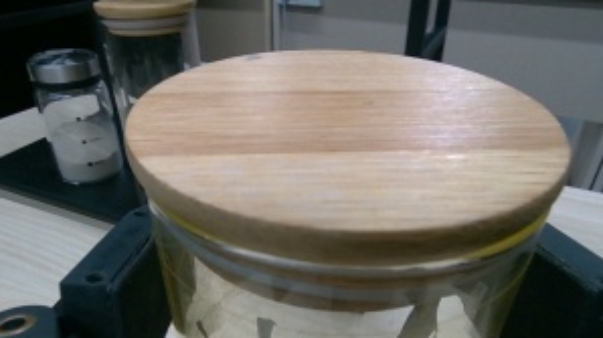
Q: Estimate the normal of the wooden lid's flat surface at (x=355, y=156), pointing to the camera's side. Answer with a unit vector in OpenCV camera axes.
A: (0.03, -0.85, -0.53)
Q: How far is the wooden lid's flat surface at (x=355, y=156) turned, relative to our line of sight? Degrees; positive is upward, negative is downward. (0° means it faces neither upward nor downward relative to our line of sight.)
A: 60
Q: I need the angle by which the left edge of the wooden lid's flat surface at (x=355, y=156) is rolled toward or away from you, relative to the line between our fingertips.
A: 0 degrees
